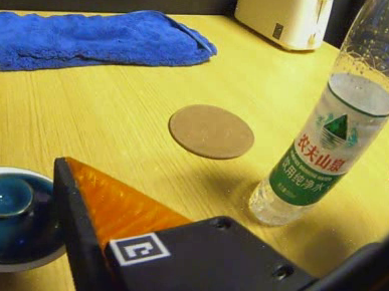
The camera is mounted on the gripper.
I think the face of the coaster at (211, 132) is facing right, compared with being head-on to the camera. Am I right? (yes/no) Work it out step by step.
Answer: Normal (right, down, forward): x=0.34, y=-0.70, z=-0.63
Result: yes
